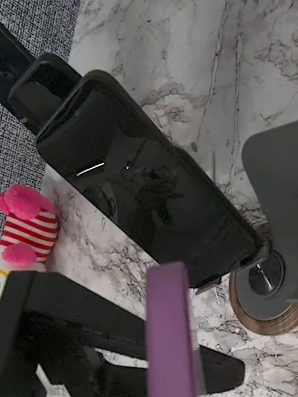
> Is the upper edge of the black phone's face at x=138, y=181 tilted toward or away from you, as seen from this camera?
Toward me.
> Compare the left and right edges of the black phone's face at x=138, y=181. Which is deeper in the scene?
The left edge.
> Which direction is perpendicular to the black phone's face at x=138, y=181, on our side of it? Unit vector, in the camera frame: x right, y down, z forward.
(-0.16, 0.62, -0.77)
